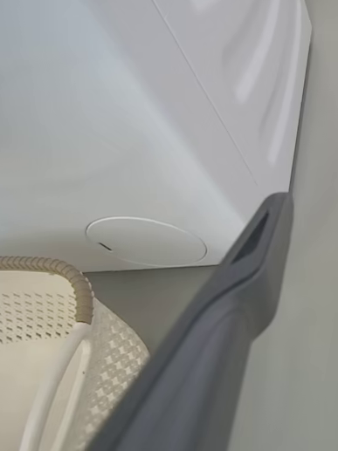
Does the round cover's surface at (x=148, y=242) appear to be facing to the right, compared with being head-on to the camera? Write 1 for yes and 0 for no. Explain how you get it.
Normal (right, down, forward): (-0.23, 0.88, -0.42)
Result: 0
